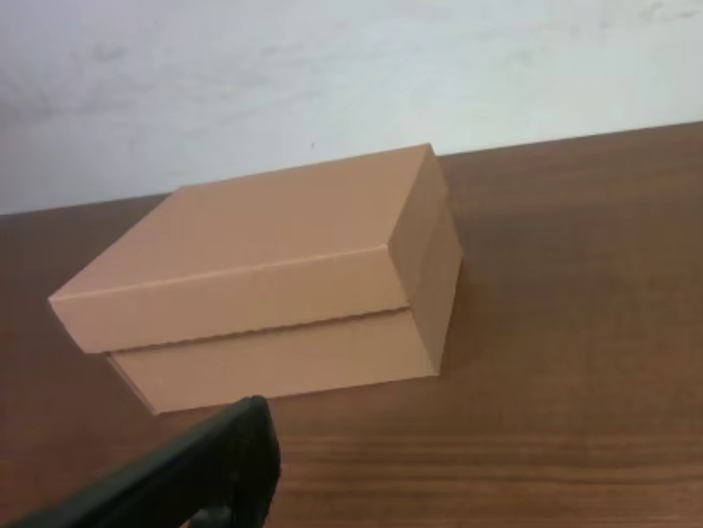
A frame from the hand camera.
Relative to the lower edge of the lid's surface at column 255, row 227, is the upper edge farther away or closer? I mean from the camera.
farther away
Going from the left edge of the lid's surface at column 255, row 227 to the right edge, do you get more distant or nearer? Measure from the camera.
nearer
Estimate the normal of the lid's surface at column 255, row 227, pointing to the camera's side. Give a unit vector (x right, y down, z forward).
x=-0.34, y=-0.80, z=-0.49
